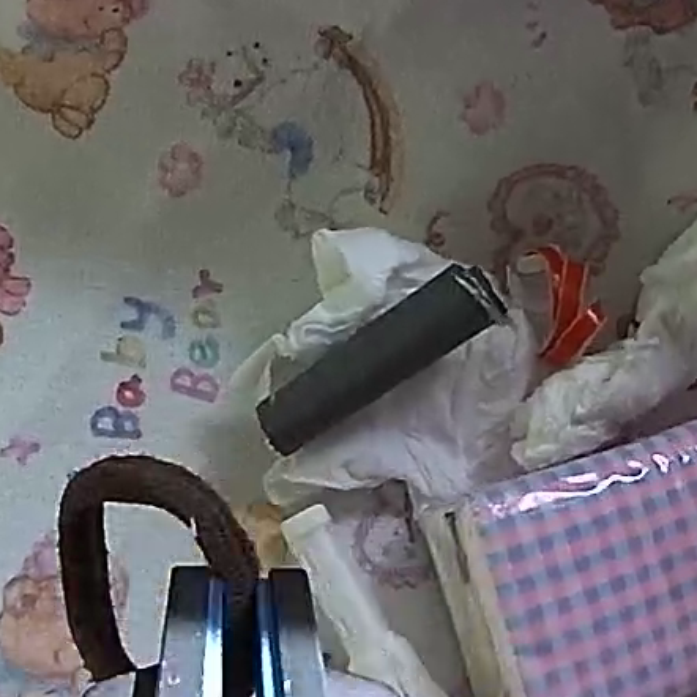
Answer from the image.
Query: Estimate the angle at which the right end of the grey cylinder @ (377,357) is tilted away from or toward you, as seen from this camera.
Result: 4° toward.
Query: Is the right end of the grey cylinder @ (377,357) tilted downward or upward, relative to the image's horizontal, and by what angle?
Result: 35° up.
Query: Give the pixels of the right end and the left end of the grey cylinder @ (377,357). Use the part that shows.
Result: (490,279) and (263,435)
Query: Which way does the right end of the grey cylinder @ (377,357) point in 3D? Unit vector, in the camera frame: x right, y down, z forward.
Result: x=0.82, y=-0.57, z=-0.08
